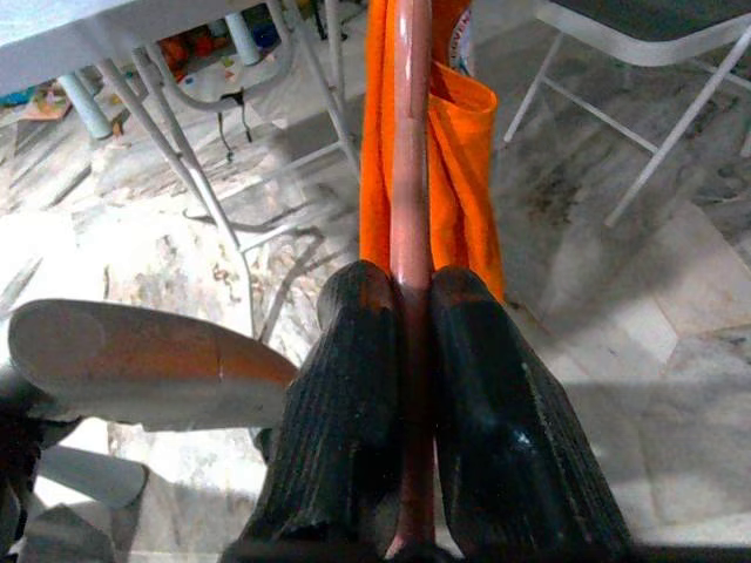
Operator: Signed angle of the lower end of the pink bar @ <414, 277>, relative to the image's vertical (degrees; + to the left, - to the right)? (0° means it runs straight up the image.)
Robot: -2
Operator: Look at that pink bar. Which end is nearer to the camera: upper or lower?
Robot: lower
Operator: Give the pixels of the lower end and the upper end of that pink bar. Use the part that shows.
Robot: <422, 555> and <407, 0>
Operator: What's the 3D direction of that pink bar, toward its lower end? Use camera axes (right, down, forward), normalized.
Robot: x=-0.01, y=0.92, z=-0.40
